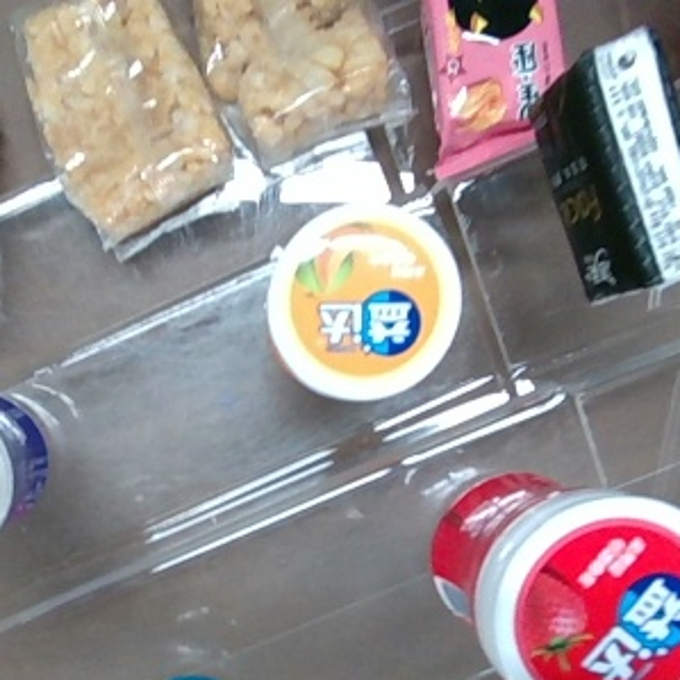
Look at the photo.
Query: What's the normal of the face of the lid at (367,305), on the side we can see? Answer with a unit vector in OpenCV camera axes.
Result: [0.10, -0.04, -0.99]
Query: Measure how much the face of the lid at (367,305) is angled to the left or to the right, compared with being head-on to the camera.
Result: 8° right
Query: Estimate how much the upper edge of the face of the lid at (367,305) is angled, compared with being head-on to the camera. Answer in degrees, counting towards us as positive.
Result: -5
